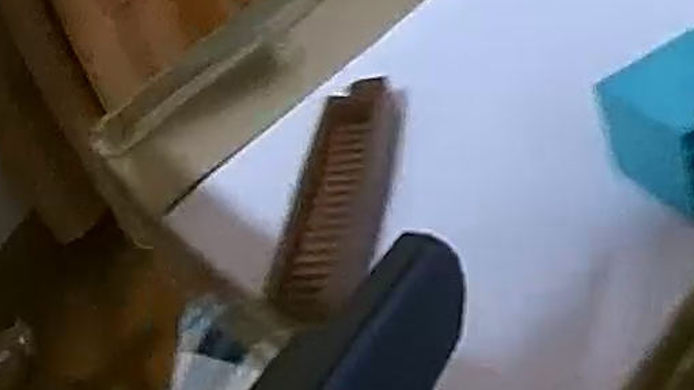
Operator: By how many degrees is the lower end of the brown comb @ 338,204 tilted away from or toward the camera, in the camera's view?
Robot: 43 degrees toward
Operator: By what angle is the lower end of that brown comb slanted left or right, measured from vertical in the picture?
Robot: 19 degrees left
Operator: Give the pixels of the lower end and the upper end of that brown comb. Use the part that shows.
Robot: 298,331 and 384,79
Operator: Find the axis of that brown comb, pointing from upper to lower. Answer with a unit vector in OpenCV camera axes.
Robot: (-0.26, 0.69, -0.68)
